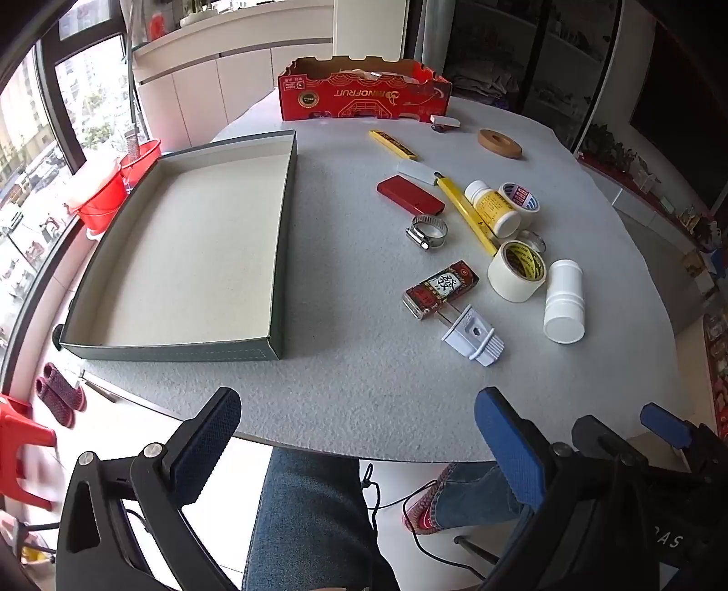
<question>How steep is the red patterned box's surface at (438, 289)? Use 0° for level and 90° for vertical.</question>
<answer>1°.</answer>
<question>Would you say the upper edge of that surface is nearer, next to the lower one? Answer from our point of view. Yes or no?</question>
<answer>No.</answer>
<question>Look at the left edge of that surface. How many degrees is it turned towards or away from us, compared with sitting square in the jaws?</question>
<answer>2° towards us.</answer>
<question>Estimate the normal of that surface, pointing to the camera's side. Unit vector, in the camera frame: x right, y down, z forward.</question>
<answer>(0.06, -0.54, -0.84)</answer>
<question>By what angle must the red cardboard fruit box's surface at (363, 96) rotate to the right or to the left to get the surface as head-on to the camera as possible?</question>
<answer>Turn it 5° to the left.</answer>
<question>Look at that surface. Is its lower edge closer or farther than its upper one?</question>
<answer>Farther.</answer>
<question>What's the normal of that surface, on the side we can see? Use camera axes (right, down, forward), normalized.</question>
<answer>(0.08, 0.85, -0.52)</answer>
